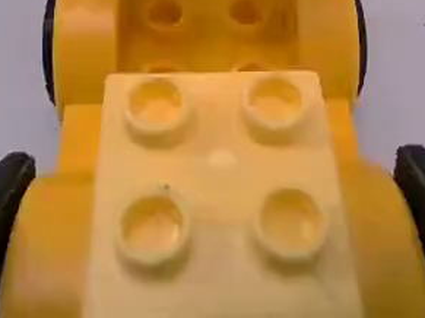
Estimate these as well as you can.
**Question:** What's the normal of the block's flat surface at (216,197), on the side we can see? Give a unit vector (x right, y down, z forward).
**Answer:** (0.00, -0.48, -0.88)

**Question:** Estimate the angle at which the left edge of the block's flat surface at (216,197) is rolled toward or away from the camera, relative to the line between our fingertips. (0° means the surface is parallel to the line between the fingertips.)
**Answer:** 1 degree toward.

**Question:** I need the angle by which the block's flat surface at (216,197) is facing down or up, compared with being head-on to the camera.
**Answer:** 25 degrees up.

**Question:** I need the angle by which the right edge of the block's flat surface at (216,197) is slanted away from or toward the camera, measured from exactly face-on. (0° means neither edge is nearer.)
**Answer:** 0 degrees.

